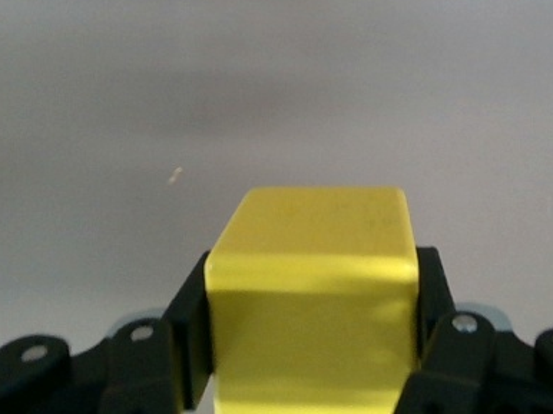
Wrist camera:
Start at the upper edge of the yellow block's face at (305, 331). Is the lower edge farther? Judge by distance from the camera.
Yes
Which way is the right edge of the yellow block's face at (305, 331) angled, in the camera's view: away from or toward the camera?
Toward the camera
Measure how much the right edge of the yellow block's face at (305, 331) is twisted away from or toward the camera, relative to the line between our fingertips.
3 deg toward the camera
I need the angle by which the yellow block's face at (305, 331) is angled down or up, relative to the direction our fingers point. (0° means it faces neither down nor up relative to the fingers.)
3 deg down
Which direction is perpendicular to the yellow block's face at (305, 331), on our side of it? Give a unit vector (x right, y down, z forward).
(-0.18, 0.39, -0.90)
